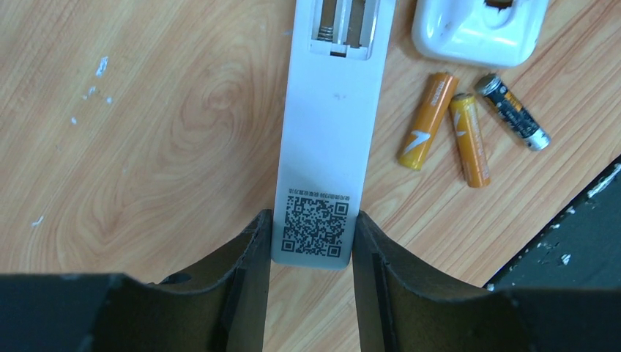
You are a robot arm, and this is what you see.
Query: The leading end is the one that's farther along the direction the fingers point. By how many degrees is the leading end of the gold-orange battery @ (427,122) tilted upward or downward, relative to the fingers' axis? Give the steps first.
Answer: Ends: upper (447,72); lower (408,167)
Axis, lower to upper (right, down, forward): x=0.33, y=-0.93, z=-0.16
Fingers: x=0.01, y=-0.77, z=0.64
Result: 49° upward
